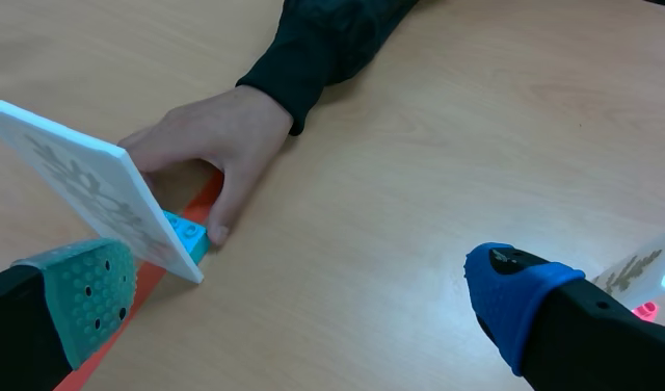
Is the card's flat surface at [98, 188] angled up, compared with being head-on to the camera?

No.

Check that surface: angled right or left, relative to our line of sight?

Left.

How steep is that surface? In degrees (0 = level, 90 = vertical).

87°.

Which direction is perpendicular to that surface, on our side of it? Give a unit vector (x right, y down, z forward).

x=-0.41, y=0.74, z=-0.53

